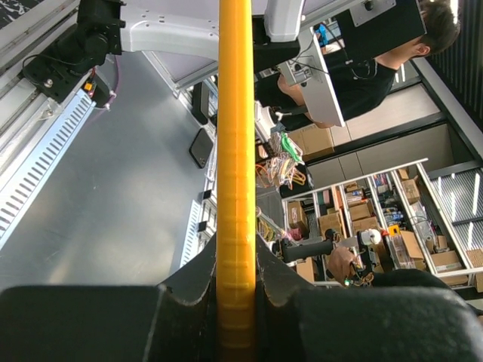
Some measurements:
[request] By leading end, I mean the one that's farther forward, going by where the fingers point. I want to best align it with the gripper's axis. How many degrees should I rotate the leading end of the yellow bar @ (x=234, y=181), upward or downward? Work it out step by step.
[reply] Ends: upper (x=234, y=0); lower (x=234, y=361)
Axis, lower to upper (right, down, forward): [0.00, -1.00, 0.08]
Fingers: [0.01, -0.76, 0.66]
Result: Turn it 36° down.
